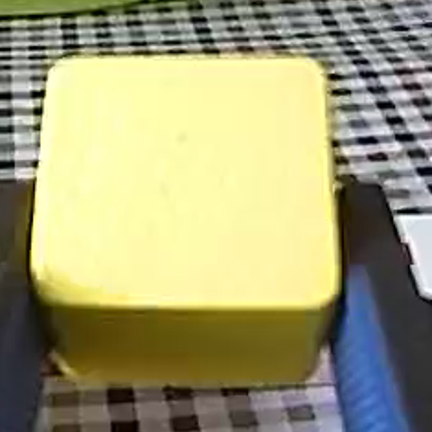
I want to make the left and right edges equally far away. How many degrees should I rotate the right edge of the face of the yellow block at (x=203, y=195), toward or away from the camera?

0 degrees

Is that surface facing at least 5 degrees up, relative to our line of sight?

yes

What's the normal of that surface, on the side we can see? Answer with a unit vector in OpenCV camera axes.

[0.01, -0.39, -0.92]

